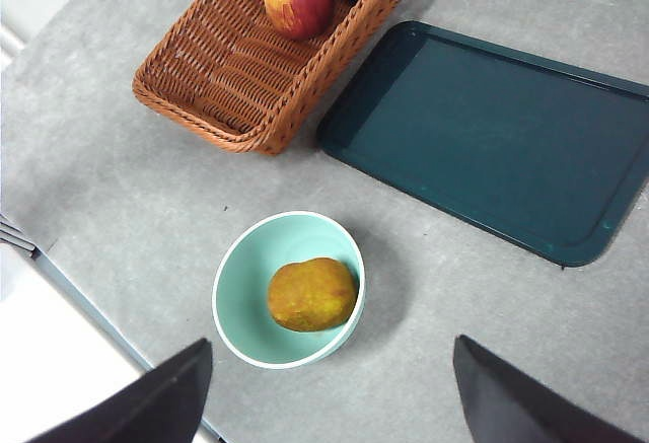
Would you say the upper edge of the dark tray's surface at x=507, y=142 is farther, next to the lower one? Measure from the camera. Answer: Yes.
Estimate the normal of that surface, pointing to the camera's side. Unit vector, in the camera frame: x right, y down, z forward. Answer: x=-0.31, y=-0.42, z=-0.85
